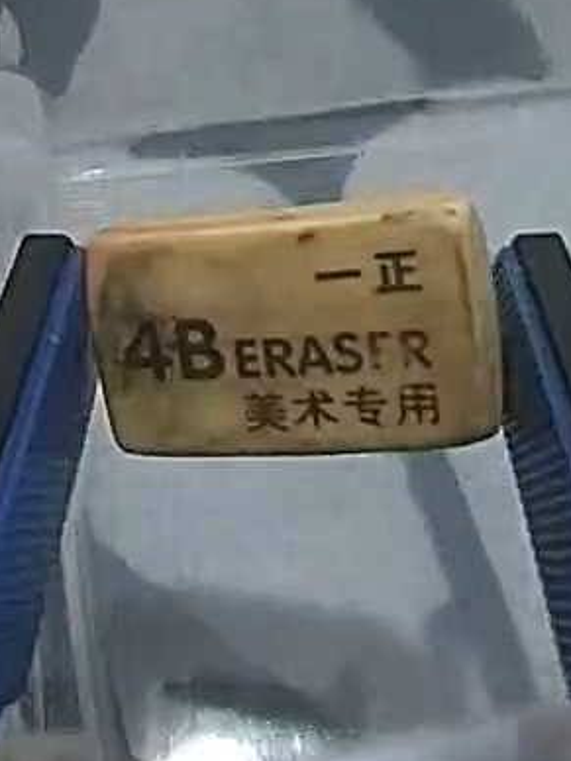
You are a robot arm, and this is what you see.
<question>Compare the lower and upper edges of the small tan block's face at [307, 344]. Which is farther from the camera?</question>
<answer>The lower edge.</answer>
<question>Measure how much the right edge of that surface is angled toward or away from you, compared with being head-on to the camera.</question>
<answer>20° toward me.</answer>
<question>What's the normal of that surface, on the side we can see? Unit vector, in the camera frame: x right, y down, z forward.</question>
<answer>[-0.34, 0.33, -0.88]</answer>
